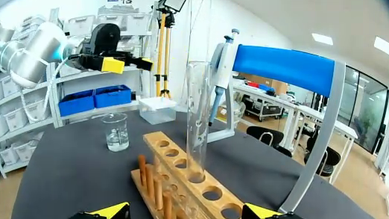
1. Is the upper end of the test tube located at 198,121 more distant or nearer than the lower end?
nearer
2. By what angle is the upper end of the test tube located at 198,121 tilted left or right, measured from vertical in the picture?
right by 3 degrees
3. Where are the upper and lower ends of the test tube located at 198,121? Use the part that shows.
200,61 and 194,182
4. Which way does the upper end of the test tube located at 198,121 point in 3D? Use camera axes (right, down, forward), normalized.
(0.04, -0.96, -0.28)
